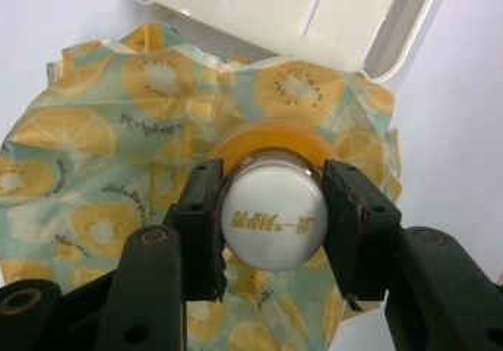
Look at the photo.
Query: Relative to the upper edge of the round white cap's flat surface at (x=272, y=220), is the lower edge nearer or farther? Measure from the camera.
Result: farther
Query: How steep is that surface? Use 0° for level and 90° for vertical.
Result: 4 degrees
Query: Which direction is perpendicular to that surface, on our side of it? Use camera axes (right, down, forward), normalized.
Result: x=-0.01, y=0.19, z=-0.98
